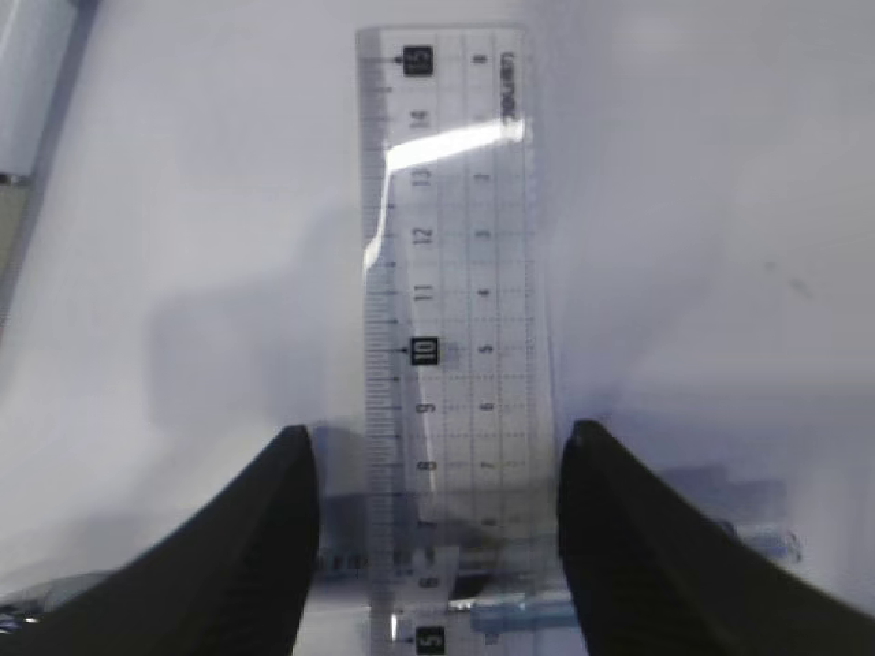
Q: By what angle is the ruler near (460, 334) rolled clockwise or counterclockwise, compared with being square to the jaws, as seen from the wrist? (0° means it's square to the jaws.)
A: Counterclockwise by 2 degrees.
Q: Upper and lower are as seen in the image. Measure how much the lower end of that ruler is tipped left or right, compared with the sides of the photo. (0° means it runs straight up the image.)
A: Right by 2 degrees.
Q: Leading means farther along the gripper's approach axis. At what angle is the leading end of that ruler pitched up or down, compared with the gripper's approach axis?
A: Up by 70 degrees.
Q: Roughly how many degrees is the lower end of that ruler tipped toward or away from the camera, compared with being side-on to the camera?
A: Away by 8 degrees.
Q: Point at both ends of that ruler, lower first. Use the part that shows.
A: (471, 655) and (450, 27)
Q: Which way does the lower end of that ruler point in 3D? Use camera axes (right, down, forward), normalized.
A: (0.04, 0.99, 0.11)
